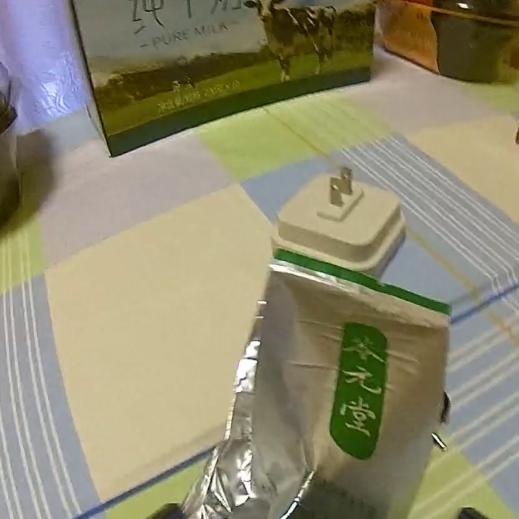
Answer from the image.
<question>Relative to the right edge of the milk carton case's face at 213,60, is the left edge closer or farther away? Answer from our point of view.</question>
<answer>closer</answer>
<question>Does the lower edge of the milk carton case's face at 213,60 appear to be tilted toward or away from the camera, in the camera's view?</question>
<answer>away</answer>
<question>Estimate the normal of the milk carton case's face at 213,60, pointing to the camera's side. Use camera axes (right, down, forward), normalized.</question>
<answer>[0.48, 0.54, -0.69]</answer>
